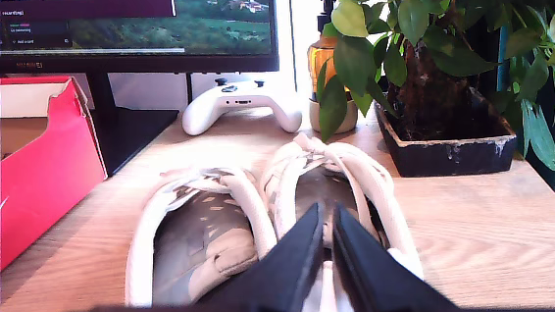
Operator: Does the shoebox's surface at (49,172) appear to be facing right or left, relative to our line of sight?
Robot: right
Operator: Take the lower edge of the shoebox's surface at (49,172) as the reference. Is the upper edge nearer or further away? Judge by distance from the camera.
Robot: nearer
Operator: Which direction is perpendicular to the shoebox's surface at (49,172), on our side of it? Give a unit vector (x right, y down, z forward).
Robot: x=0.96, y=0.08, z=-0.26
